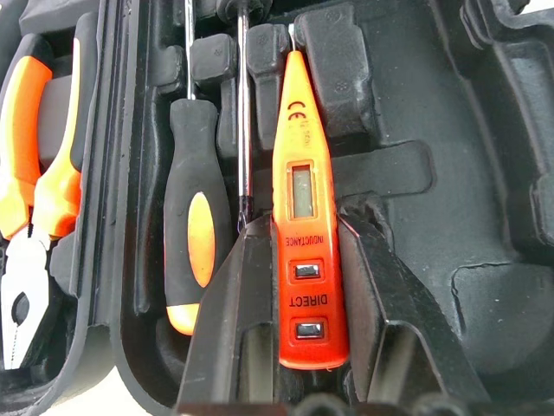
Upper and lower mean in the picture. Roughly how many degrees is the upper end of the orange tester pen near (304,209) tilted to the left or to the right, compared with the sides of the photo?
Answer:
4 deg left
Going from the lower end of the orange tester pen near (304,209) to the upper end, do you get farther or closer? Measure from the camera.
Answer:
Farther
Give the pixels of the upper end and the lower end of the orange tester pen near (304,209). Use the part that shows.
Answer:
(293,50) and (315,369)
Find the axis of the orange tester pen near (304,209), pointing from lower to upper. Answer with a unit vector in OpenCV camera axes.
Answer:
x=-0.03, y=-0.89, z=0.45
